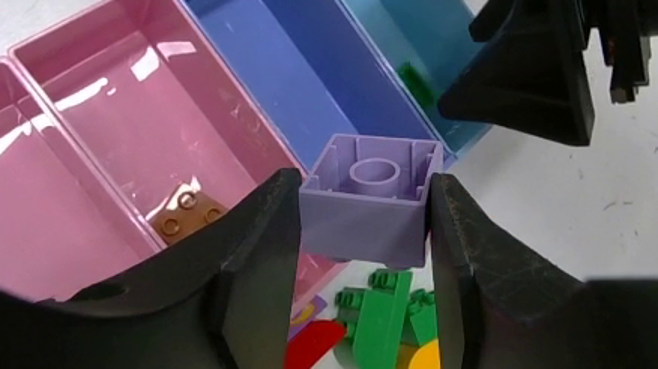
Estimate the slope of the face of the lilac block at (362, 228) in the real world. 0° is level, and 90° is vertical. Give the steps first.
Normal (right, down, forward): [-0.29, 0.49, -0.82]
Up: [0.38, -0.12, -0.92]
Result: 54 degrees
